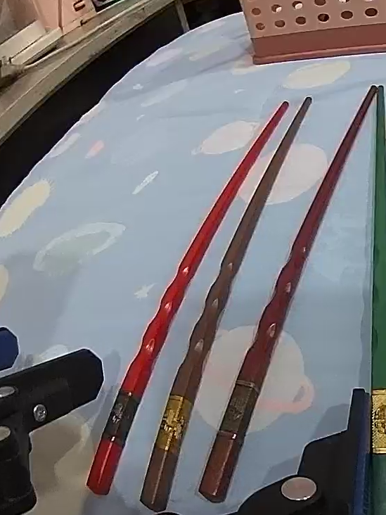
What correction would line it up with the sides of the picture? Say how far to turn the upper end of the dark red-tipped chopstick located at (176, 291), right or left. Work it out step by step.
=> Ends: upper (286, 101); lower (96, 493)
Result: Turn it left by 26°.
